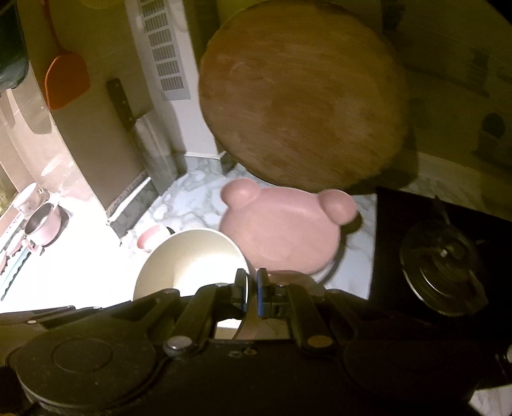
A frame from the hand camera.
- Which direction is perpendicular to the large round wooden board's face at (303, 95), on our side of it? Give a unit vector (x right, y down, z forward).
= [-0.36, 0.71, -0.60]
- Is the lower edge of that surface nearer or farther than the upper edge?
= farther
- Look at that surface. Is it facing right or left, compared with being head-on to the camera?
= left
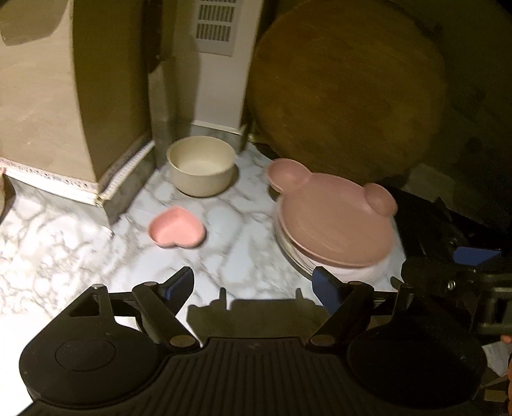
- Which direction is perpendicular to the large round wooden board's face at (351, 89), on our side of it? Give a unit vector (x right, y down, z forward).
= [-0.16, 0.71, -0.68]
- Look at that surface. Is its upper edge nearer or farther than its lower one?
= nearer
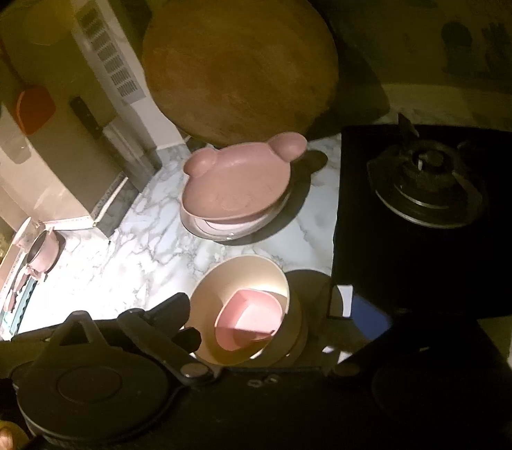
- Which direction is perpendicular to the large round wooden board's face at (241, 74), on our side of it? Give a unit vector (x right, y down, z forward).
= [-0.24, 0.80, -0.55]
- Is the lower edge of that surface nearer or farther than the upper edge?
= farther
